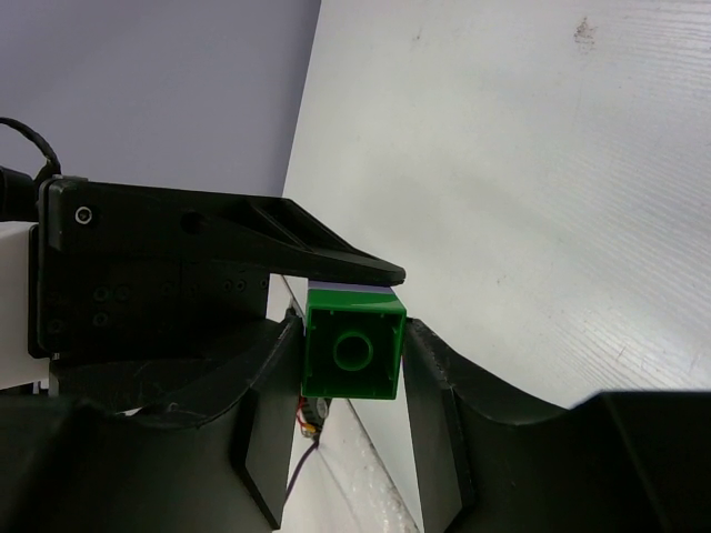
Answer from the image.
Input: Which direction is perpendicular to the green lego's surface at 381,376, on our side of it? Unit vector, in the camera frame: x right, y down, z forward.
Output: (0.13, 0.13, -0.98)
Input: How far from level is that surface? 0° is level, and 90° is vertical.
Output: 69°
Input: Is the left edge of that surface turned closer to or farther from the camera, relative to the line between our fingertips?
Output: closer to the camera
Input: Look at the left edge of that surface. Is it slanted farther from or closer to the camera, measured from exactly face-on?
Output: closer to the camera
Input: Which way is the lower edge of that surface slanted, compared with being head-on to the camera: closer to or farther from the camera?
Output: farther from the camera
